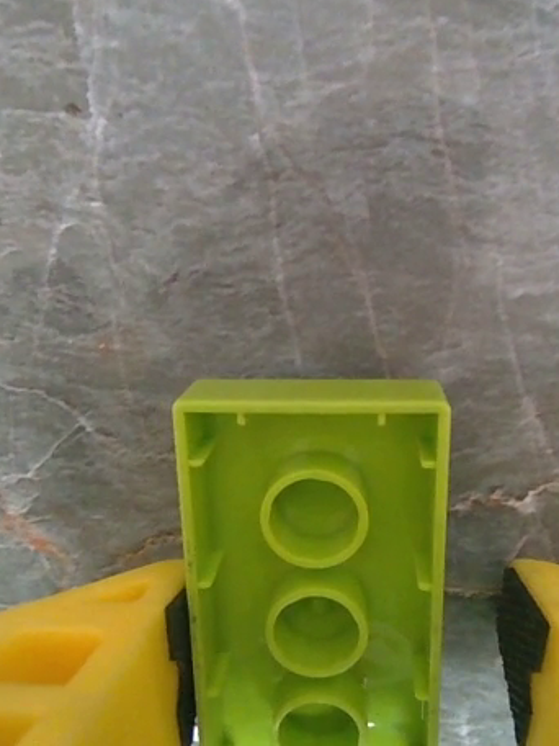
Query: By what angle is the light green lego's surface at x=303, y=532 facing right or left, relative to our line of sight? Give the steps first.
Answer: Normal (right, down, forward): x=-0.10, y=0.28, z=-0.95
Result: left by 4 degrees
